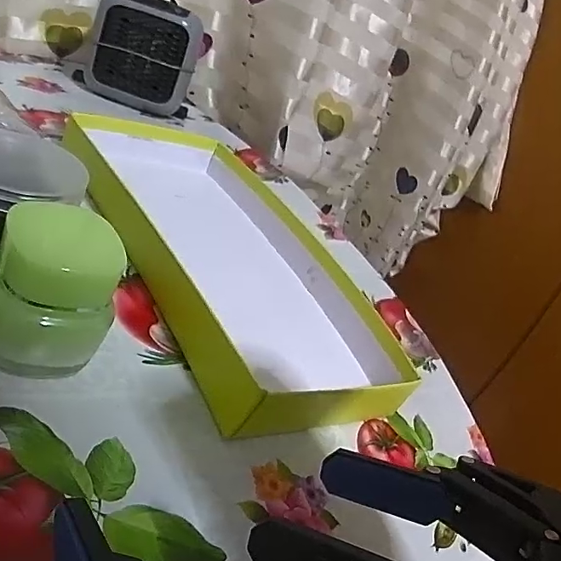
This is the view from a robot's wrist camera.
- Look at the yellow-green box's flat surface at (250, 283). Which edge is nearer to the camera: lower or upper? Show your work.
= Normal (right, down, forward): x=0.50, y=-0.75, z=-0.43
Result: lower
